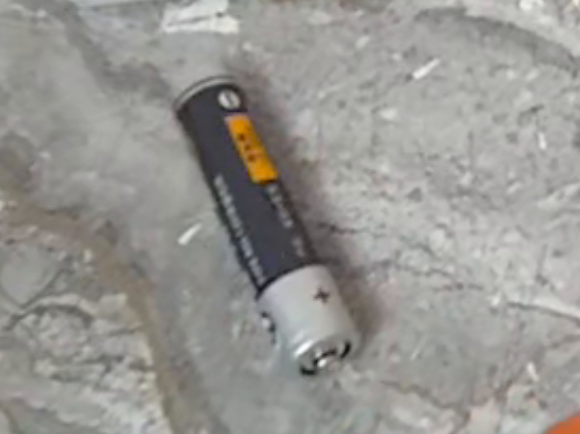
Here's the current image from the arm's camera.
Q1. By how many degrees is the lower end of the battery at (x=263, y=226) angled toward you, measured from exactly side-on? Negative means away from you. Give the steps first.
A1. Ends: lower (x=329, y=367); upper (x=197, y=83)
Axis, upper to lower (right, down, forward): [0.39, 0.78, -0.48]
Result: 29

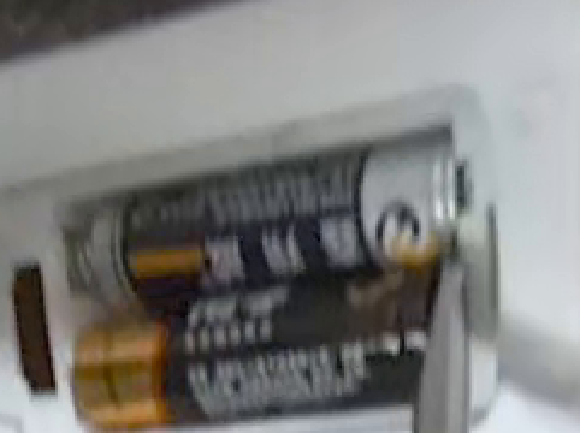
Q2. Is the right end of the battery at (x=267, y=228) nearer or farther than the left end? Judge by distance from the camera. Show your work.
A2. Ends: right (x=463, y=190); left (x=72, y=266)
Axis, left to right (right, down, forward): [0.82, -0.15, -0.55]
Result: Nearer

